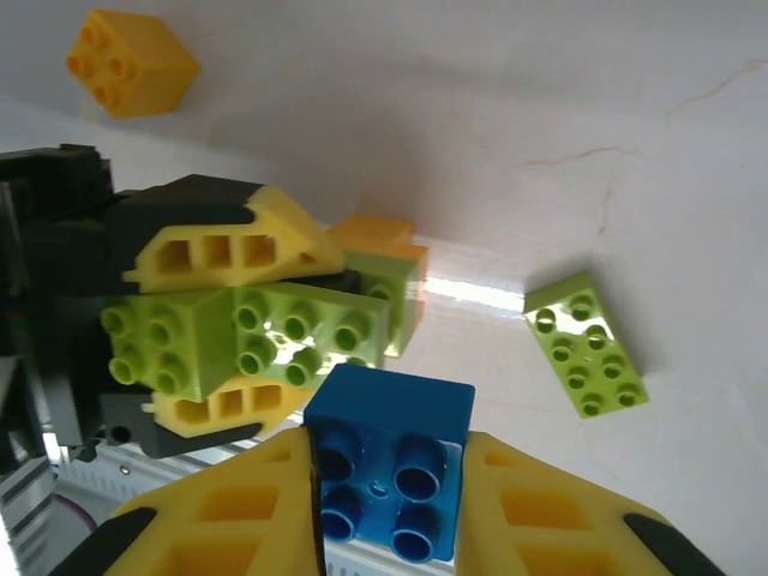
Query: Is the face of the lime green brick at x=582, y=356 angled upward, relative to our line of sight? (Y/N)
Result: N
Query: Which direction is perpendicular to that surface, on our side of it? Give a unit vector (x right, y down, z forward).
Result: (-0.28, 0.41, -0.87)
